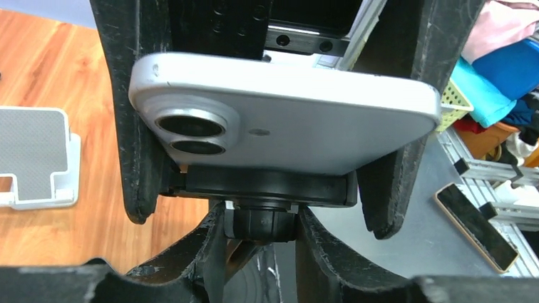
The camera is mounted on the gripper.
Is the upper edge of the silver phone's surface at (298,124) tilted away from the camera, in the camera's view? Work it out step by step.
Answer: Normal (right, down, forward): [-0.05, 0.95, -0.31]
Result: No.
